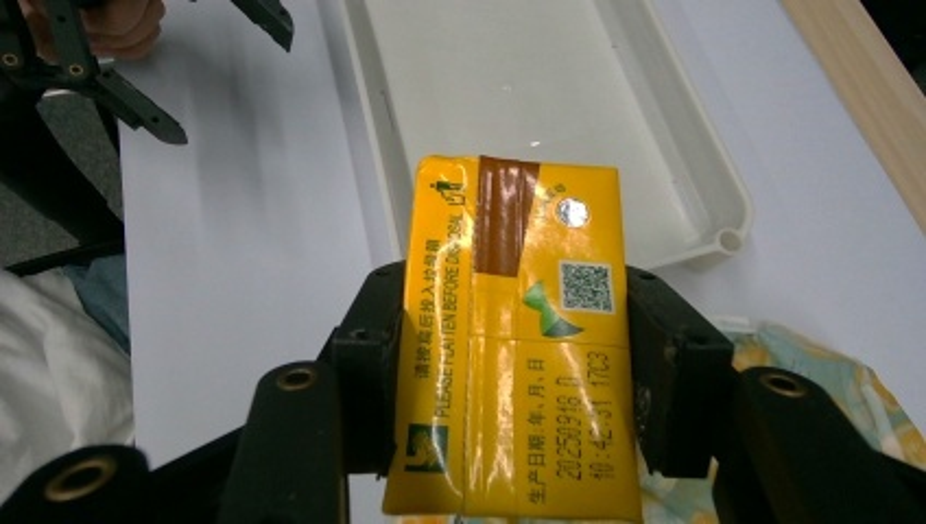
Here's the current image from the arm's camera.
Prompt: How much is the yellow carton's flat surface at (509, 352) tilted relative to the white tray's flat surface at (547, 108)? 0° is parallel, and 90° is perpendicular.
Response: 1°

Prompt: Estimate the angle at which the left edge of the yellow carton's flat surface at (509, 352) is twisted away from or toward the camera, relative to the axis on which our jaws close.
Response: 0°

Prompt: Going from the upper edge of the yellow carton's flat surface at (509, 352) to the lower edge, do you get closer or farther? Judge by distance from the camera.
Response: closer

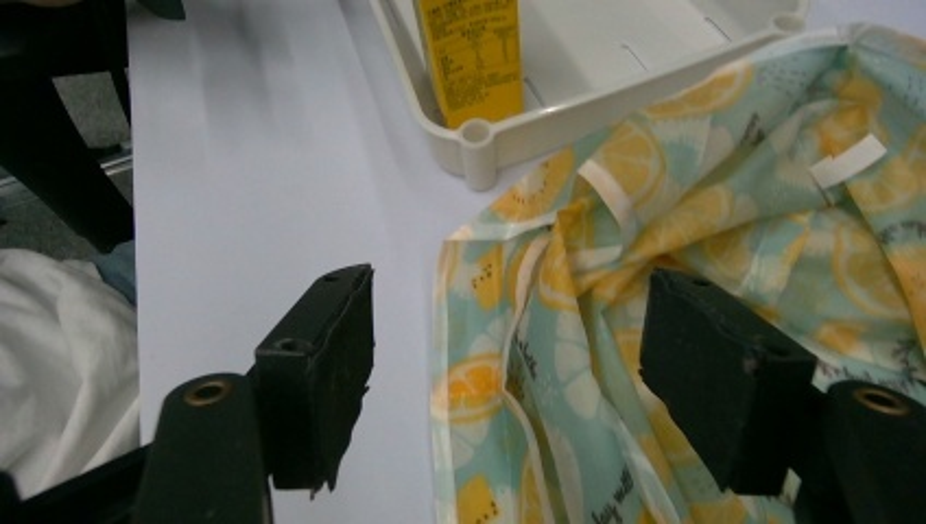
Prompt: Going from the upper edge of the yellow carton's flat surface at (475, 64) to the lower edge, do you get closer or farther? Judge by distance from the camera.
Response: farther

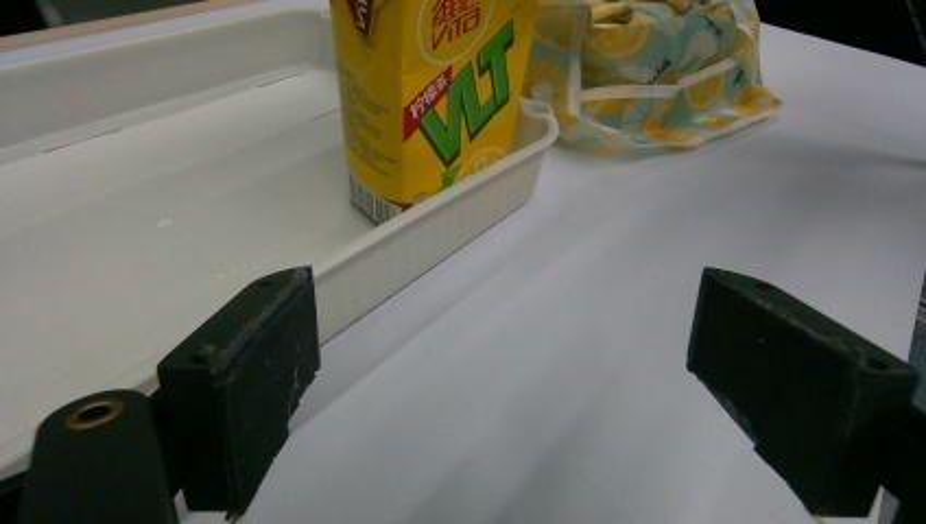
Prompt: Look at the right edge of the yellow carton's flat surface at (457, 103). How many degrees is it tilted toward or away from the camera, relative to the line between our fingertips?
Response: 42° away from the camera

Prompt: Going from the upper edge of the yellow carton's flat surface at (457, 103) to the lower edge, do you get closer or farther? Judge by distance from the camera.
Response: farther

